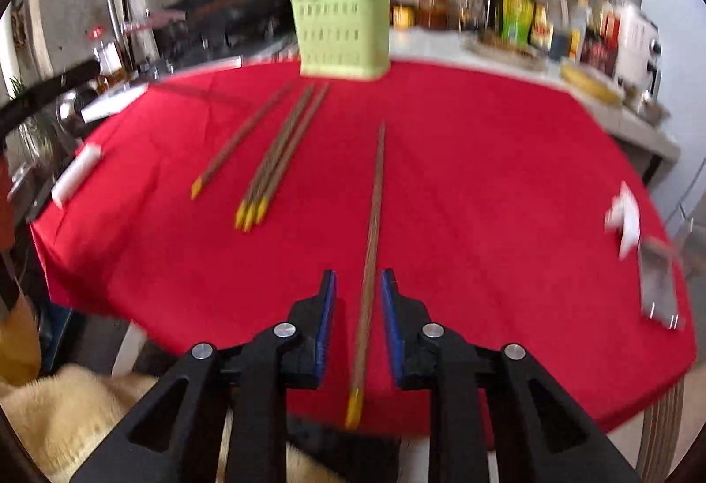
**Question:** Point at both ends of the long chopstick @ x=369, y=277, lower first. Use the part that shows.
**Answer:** x=351, y=429 and x=382, y=122

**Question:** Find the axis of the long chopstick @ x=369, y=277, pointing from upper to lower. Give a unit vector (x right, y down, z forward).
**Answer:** x=-0.12, y=0.82, z=-0.56

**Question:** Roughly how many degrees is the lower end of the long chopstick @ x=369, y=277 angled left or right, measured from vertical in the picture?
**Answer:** Left by 6°

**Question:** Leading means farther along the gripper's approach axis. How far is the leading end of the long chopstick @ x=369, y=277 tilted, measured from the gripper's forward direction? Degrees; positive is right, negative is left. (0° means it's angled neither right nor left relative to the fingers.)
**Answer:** 8

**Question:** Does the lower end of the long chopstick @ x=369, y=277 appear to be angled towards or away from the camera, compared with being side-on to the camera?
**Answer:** Towards

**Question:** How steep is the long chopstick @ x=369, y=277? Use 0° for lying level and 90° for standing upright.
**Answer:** 0°

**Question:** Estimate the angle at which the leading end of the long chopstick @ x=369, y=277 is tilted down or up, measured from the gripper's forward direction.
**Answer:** Up by 34°

